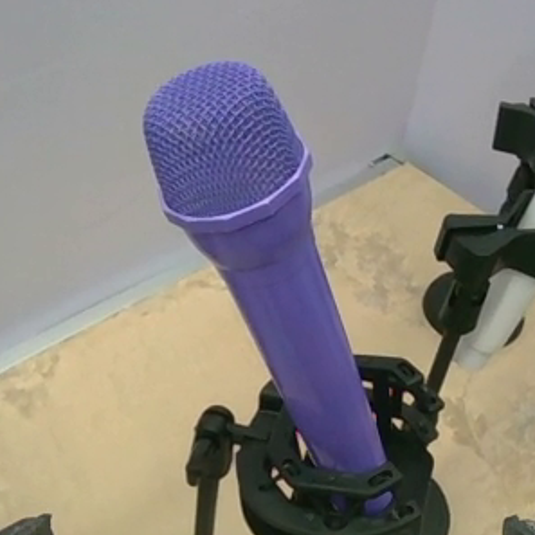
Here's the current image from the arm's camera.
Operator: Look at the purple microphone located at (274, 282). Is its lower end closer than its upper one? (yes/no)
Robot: no
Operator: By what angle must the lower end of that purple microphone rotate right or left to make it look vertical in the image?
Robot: turn it 24 deg left
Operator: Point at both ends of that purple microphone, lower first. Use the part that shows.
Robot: (358, 475) and (183, 72)
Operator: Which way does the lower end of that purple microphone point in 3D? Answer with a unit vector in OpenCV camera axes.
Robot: [0.31, 0.72, 0.62]
